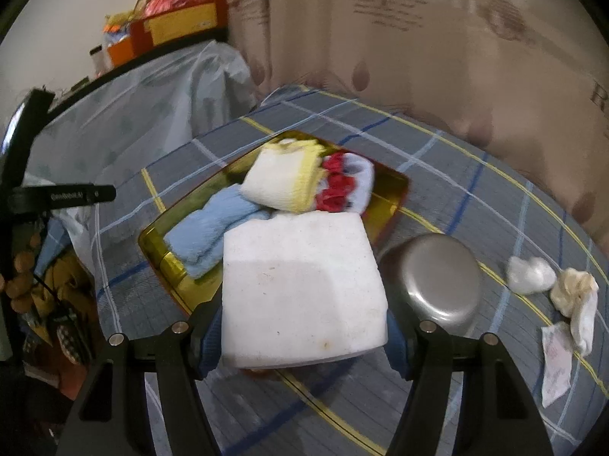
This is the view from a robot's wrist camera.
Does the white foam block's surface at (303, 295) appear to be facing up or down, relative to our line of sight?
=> up
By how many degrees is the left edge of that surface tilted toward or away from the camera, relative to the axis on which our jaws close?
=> away by 3°
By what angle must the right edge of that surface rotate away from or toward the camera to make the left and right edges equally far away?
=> turn it away from the camera by 2°
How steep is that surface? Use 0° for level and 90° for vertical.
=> 5°
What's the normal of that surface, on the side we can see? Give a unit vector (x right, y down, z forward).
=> x=-0.04, y=-0.55, z=-0.83
